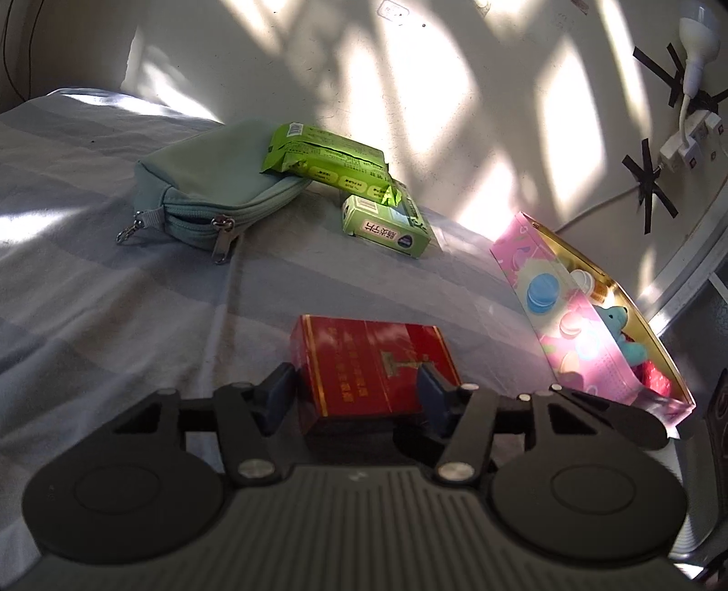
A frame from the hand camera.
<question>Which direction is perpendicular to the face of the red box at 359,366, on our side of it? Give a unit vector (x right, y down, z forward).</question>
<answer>[0.32, -0.68, -0.66]</answer>
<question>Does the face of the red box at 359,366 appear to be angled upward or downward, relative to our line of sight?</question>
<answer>up</answer>
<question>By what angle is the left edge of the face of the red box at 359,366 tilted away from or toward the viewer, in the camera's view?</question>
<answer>21 degrees toward</answer>
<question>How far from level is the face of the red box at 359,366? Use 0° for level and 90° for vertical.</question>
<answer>8 degrees</answer>
